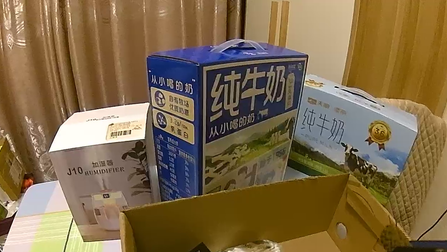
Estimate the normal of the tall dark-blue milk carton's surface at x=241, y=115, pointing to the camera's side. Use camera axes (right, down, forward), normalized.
[0.72, 0.31, -0.62]
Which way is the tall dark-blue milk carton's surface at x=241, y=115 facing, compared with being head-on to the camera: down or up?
down
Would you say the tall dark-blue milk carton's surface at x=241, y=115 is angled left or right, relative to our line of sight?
right
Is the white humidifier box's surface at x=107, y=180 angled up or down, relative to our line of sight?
down
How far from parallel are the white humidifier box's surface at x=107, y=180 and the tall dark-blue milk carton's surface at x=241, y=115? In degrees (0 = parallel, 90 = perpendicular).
36°
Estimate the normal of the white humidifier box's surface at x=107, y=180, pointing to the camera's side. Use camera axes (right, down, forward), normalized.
[0.18, 0.41, -0.89]
